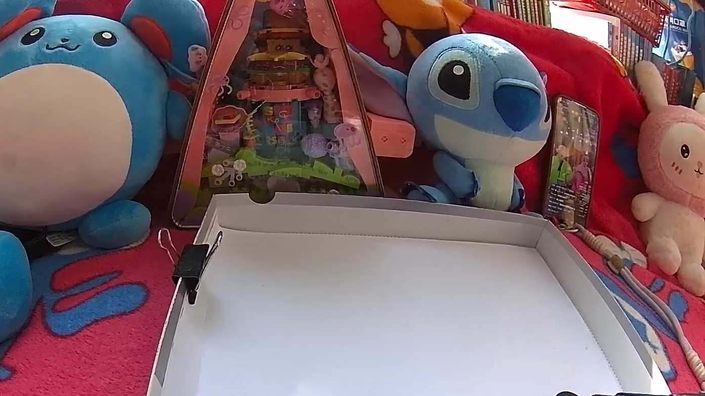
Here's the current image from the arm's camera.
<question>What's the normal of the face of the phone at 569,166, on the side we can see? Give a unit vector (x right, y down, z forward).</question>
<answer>(0.08, 0.08, -0.99)</answer>
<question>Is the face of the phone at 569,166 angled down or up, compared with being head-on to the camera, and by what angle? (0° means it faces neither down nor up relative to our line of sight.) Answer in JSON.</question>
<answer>{"direction": "down", "degrees": 2}</answer>
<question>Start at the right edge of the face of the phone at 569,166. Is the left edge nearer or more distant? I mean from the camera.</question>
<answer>Nearer</answer>
